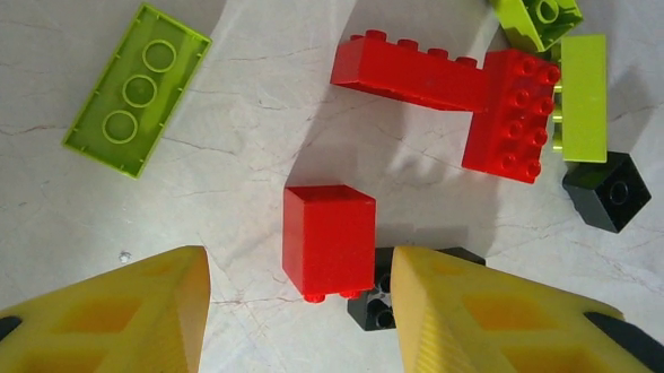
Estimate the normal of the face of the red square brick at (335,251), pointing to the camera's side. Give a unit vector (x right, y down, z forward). x=0.35, y=0.18, z=-0.92
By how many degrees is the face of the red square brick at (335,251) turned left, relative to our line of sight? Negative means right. -22
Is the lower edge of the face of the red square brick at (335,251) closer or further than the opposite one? further
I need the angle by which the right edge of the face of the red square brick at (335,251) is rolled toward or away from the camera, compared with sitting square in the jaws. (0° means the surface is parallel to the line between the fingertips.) away by 16 degrees
